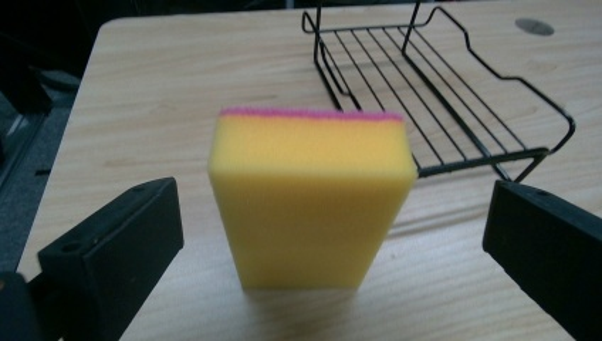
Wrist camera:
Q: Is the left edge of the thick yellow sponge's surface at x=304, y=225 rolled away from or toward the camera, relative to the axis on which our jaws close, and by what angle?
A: Toward by 2°.
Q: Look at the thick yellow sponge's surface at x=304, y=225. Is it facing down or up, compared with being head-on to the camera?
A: Down.
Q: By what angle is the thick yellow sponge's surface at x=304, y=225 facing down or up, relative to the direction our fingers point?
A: Down by 33°.
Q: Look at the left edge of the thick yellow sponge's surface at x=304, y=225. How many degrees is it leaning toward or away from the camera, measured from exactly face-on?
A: Toward by 5°.
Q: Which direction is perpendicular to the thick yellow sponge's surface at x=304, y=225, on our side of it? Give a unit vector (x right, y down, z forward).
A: x=0.04, y=0.78, z=-0.62
